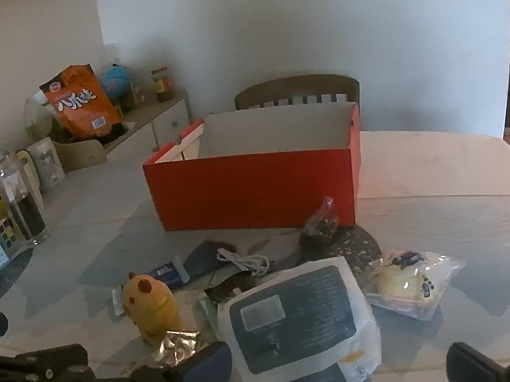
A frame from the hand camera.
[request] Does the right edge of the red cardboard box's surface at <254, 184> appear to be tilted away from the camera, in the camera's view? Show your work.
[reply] Normal (right, down, forward): (-0.26, 0.51, -0.82)
Result: No.
